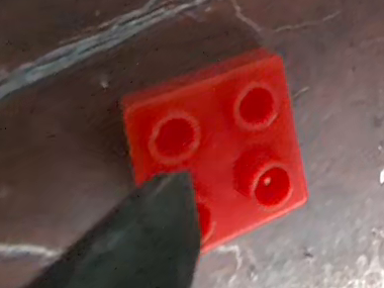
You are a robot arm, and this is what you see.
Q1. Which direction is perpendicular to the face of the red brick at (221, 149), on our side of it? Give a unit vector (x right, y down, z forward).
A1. (0.10, 0.18, -0.98)

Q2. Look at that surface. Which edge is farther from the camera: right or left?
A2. right

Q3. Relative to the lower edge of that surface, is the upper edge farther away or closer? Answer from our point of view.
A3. closer

